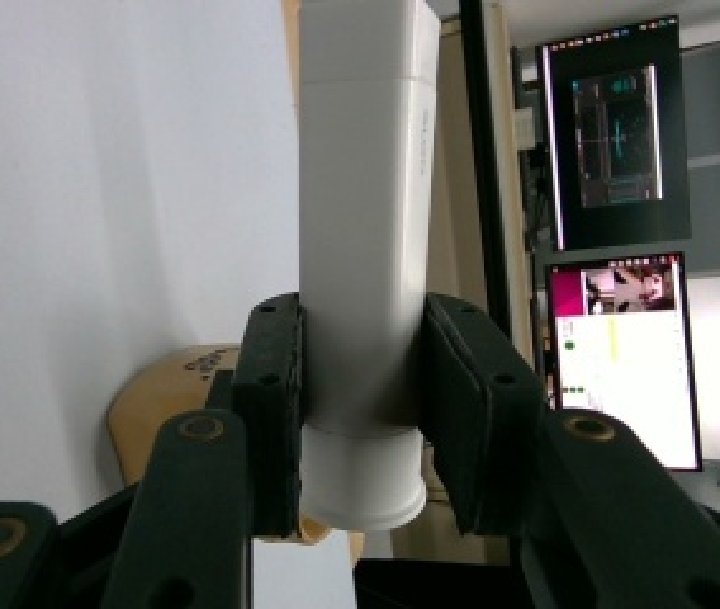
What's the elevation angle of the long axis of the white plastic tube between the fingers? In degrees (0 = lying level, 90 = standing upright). 9°.
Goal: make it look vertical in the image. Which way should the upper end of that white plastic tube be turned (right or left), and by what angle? 0°.
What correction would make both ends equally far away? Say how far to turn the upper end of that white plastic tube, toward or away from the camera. Turn it away from the camera by 13°.
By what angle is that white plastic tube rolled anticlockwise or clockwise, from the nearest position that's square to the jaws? Anticlockwise by 1°.
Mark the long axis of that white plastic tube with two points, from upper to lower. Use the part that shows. (362, 1) and (361, 529)
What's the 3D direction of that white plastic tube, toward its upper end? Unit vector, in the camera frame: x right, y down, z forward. x=0.00, y=-0.97, z=-0.24
